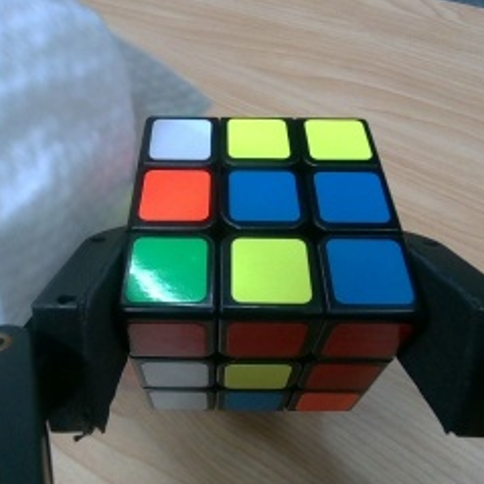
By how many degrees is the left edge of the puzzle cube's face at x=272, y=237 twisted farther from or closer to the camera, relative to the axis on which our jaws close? 1 deg farther
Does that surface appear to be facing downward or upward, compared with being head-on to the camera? Up
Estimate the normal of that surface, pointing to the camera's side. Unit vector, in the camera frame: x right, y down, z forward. [0.04, -0.59, -0.81]
